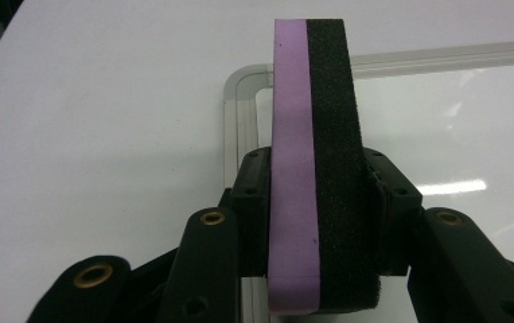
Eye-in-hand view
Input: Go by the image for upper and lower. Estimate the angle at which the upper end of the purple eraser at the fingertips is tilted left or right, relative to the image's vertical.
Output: 1° left.
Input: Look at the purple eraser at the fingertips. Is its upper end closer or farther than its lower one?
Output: Farther.
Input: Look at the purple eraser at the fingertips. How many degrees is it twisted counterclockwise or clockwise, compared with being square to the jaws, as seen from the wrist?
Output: 1° counterclockwise.
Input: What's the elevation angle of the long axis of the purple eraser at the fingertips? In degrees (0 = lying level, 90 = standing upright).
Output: 5°.
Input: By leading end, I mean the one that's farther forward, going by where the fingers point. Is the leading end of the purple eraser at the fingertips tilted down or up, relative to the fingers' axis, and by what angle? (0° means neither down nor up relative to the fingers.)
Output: 49° up.
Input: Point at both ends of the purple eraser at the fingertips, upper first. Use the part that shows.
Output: column 290, row 20 and column 296, row 314
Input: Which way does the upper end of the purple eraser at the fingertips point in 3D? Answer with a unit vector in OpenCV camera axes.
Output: [0.03, -0.92, 0.39]
